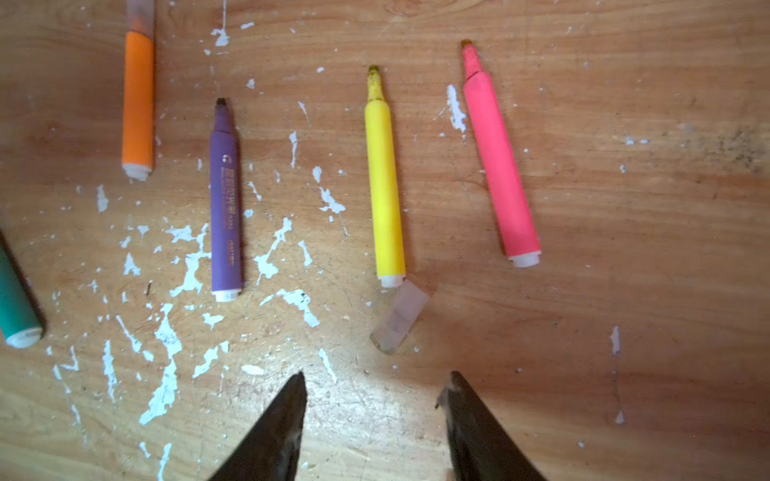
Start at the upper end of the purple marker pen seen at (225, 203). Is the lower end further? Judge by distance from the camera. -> Nope
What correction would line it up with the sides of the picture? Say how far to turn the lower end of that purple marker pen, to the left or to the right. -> Turn it to the left by 1 deg
